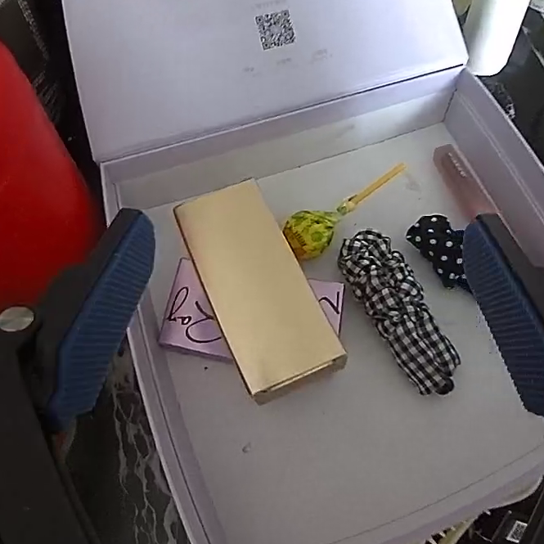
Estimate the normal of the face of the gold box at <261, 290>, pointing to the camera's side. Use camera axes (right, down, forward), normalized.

[-0.04, -0.36, -0.93]

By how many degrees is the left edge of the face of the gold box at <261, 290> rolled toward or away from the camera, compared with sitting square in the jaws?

0°

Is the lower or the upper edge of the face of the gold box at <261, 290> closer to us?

the lower edge

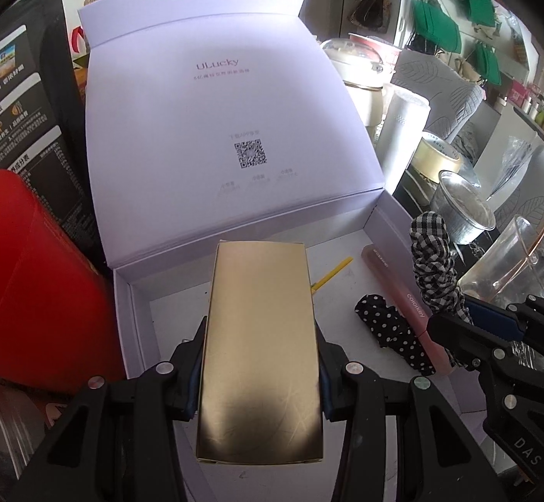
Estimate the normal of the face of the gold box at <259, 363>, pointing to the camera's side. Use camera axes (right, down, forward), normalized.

[0.08, -0.63, -0.77]

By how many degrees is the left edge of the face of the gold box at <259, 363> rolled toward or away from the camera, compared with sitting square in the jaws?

1° toward the camera

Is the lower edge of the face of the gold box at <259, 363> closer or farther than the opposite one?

closer

